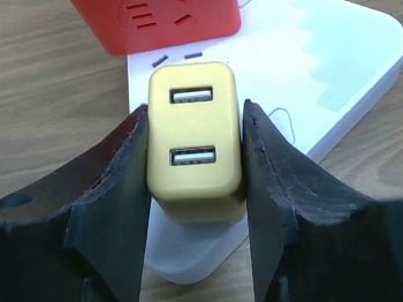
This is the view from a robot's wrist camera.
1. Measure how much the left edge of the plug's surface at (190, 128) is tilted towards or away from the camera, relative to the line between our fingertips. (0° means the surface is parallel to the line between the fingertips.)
2° away
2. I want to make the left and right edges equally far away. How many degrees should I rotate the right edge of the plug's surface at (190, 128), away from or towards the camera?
turn it 6° away from the camera
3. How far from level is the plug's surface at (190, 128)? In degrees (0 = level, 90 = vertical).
7°
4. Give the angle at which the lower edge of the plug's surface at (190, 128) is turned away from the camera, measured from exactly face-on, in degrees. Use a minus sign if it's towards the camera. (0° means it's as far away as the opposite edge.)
-18
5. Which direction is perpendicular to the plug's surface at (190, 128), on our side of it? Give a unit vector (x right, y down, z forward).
x=-0.08, y=-0.26, z=-0.96
